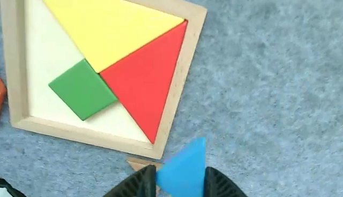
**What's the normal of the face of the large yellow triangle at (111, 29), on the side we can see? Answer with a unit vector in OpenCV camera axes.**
x=-0.03, y=0.39, z=-0.92

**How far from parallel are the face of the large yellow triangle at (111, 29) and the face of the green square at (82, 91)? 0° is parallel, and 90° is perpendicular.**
2 deg

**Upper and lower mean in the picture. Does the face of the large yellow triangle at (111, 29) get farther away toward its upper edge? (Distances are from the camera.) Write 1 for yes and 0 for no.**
0

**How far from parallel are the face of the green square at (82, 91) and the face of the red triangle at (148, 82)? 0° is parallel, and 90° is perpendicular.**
2 deg

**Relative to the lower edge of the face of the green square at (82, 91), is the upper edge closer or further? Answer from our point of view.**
closer

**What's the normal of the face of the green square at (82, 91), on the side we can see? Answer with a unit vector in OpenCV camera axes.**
x=-0.05, y=0.40, z=-0.91

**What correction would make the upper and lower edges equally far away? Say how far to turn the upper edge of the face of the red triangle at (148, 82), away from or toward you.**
turn it away from me by 21 deg

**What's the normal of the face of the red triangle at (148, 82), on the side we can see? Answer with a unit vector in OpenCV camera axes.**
x=-0.01, y=0.41, z=-0.91

